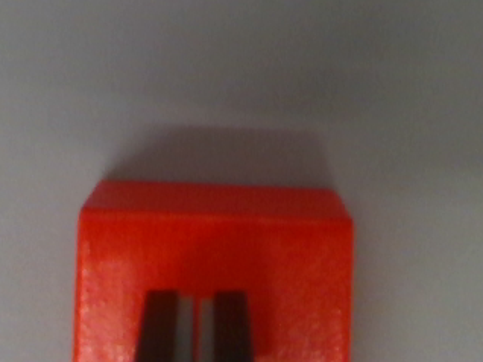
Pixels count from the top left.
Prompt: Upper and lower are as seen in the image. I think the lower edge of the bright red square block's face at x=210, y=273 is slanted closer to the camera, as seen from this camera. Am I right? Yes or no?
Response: no

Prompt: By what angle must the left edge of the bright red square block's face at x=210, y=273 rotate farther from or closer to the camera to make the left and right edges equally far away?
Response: 0 deg

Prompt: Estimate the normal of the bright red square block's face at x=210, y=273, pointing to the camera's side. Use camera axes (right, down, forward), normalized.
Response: x=0.03, y=0.18, z=-0.98

